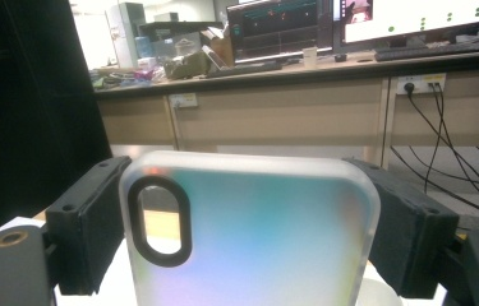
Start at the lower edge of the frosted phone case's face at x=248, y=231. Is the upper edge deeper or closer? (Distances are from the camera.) Closer
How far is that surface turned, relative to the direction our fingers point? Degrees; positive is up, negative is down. 0
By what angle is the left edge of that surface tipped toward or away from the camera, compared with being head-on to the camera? 1 deg toward
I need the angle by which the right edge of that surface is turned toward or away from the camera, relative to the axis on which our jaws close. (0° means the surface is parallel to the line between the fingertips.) 6 deg toward
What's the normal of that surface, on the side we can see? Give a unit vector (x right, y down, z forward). (0.00, 0.30, -0.95)
